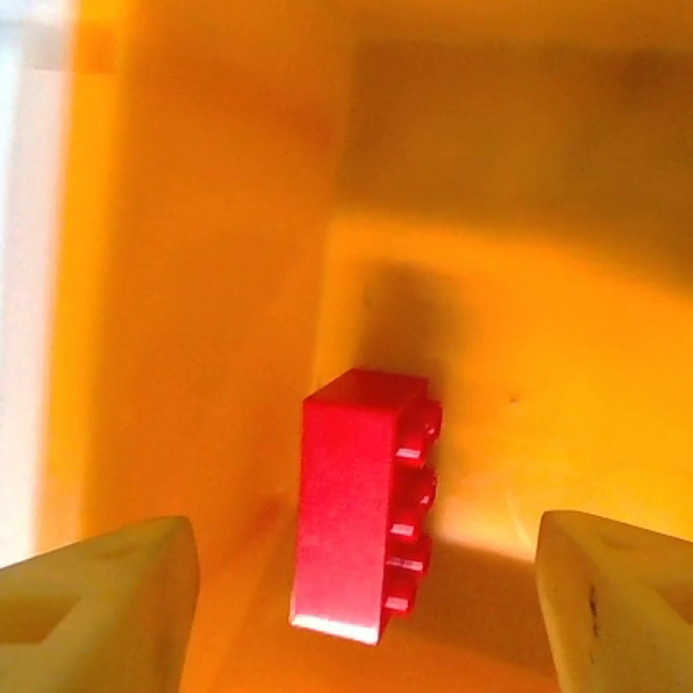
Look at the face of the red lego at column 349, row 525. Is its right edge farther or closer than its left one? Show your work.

Normal (right, down, forward): (-0.27, 0.18, -0.94)
Result: Closer

